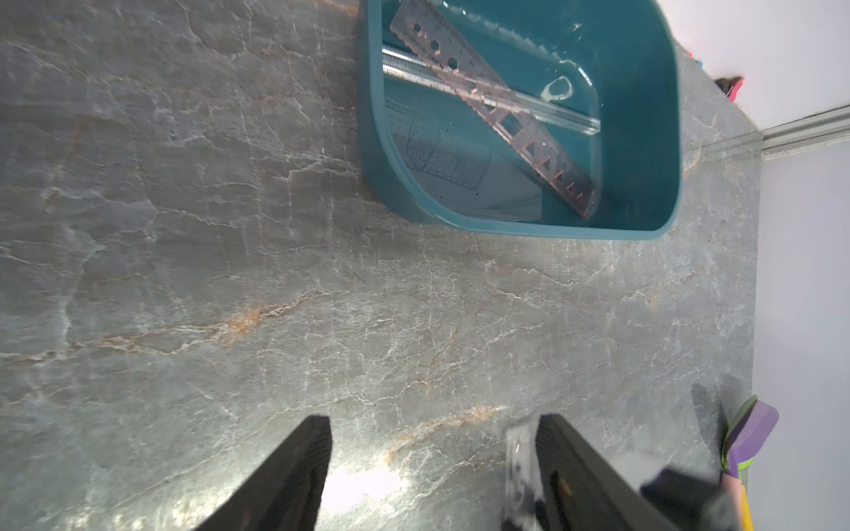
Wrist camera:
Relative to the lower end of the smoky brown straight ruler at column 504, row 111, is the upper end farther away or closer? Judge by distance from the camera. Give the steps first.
Ends: upper column 399, row 4; lower column 598, row 209
Axis, lower to upper (right, down, forward): x=-0.79, y=-0.48, z=-0.38
Result: closer

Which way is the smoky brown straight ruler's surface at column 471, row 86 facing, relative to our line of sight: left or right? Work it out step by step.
Normal (right, down, forward): x=0.46, y=-0.03, z=-0.89
Result: right

